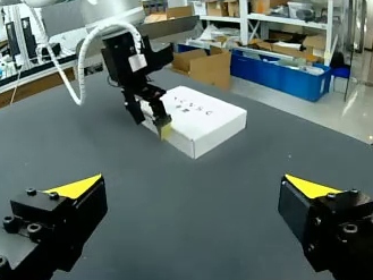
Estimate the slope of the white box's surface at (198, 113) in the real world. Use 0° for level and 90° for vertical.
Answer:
1 deg
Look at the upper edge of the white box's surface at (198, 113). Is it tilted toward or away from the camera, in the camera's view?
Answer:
away
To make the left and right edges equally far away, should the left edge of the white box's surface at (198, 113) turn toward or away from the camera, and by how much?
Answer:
turn it toward the camera by 8 deg
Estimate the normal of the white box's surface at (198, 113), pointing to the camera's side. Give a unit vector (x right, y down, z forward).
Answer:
[-0.09, -0.81, -0.58]
